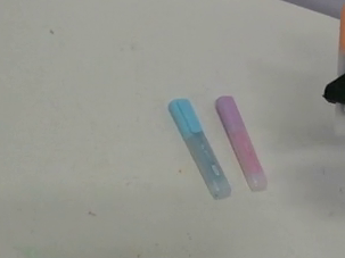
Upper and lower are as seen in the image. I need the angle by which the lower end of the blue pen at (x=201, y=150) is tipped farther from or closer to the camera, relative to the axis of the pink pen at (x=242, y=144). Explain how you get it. Ends: lower (x=224, y=198); upper (x=176, y=98)
Axis, upper to lower (right, down, forward): (0.39, 0.86, -0.32)
Other ends: lower (x=260, y=191); upper (x=222, y=96)
Other axis, upper to lower: (0.33, 0.89, -0.32)
Result: 0°
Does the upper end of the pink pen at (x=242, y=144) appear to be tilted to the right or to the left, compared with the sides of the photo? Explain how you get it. Ends: upper (x=222, y=96); lower (x=260, y=191)
Result: to the left
